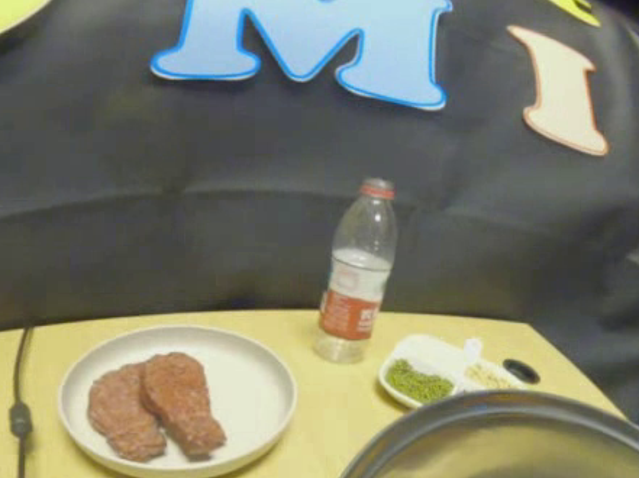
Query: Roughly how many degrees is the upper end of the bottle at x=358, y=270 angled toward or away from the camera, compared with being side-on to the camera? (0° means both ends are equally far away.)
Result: toward the camera by 11°
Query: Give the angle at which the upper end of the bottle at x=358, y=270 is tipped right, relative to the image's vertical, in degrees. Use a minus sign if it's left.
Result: 13
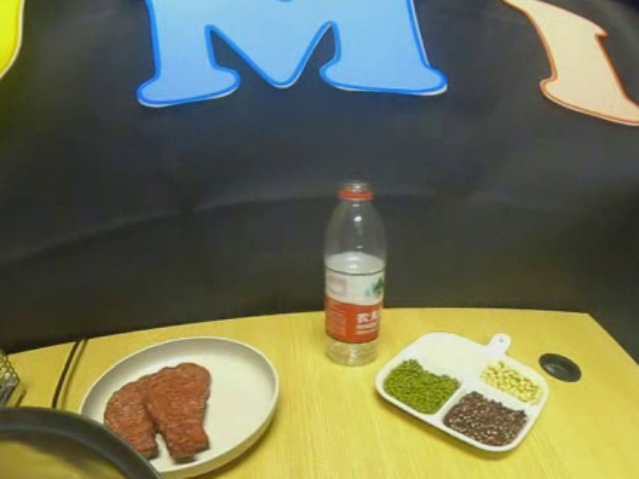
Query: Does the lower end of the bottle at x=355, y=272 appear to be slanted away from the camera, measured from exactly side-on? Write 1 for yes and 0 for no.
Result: 1
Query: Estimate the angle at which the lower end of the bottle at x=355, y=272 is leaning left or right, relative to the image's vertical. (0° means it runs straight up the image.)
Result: left by 2°
